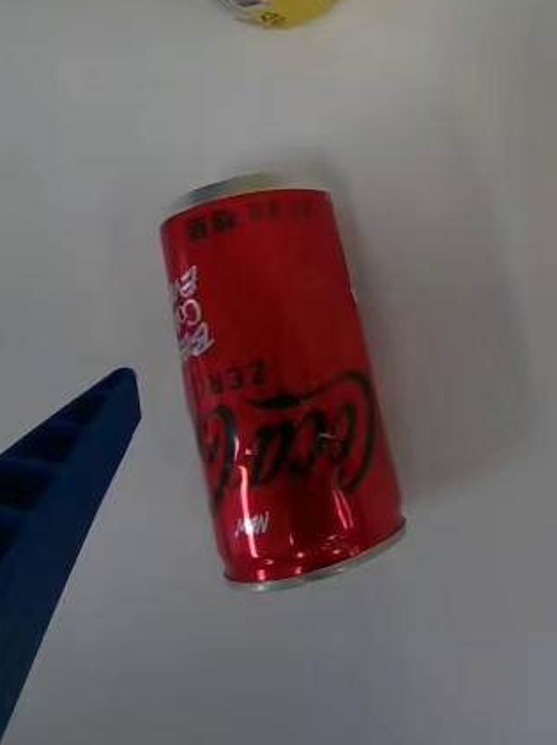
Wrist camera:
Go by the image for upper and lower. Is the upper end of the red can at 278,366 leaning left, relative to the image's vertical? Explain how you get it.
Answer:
Ends: upper 248,176; lower 313,580
Result: Yes.
